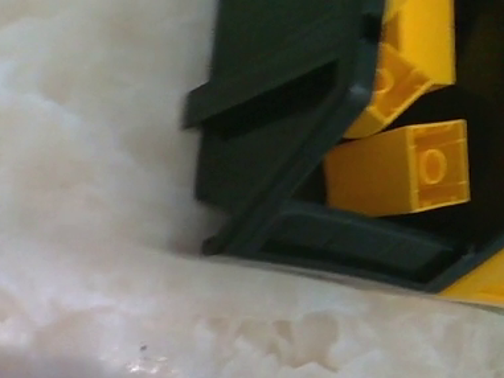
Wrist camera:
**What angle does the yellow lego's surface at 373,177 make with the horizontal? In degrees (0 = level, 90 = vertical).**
89 degrees

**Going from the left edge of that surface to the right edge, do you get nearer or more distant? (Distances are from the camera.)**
nearer

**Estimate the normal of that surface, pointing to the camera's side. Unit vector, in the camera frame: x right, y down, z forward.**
x=-0.72, y=0.07, z=-0.69

